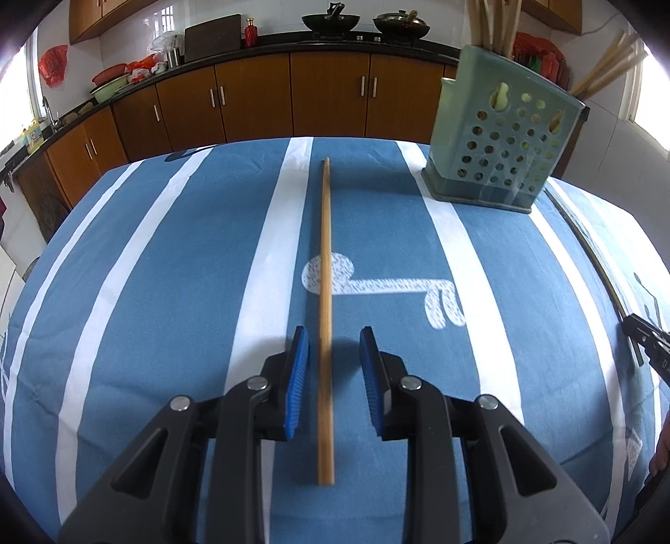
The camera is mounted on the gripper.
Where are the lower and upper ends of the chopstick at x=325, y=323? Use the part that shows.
x=325, y=485 and x=327, y=158
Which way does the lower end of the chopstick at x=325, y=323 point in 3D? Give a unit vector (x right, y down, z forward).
[0.02, 0.78, -0.62]
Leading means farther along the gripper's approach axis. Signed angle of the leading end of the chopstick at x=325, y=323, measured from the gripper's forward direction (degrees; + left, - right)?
1
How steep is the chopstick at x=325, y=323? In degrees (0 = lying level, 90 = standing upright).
0°
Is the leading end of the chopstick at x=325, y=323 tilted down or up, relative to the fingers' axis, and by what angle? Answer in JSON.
{"direction": "up", "degrees": 36}
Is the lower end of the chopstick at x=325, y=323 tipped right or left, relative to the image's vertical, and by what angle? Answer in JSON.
{"direction": "none", "degrees": 0}
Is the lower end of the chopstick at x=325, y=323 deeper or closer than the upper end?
closer
